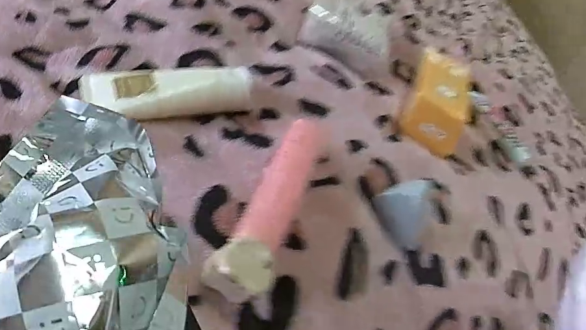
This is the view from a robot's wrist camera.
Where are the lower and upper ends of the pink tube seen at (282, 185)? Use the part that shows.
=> (251, 250) and (310, 119)
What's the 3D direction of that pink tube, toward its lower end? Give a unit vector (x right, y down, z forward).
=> (-0.33, 0.73, -0.60)
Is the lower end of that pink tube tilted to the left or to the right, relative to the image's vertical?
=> left
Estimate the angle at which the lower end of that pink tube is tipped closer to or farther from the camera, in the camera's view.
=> 35° closer
